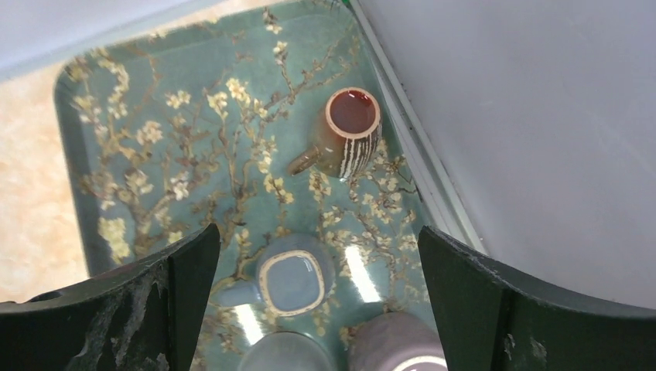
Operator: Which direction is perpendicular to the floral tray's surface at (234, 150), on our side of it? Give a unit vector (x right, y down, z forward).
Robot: [0.04, -0.16, -0.99]
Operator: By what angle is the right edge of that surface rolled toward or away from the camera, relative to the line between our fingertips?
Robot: 2° away from the camera
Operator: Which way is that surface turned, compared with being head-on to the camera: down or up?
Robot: Up
